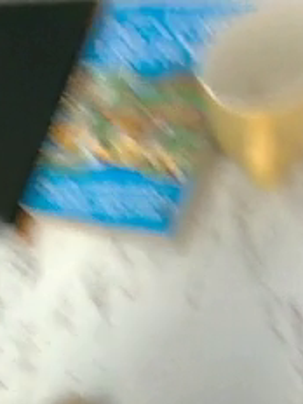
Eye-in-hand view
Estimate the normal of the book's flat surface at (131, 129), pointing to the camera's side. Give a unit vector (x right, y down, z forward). x=-0.26, y=-0.50, z=-0.83
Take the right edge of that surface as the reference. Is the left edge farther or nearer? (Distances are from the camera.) Farther.
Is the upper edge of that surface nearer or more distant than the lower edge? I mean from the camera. More distant.
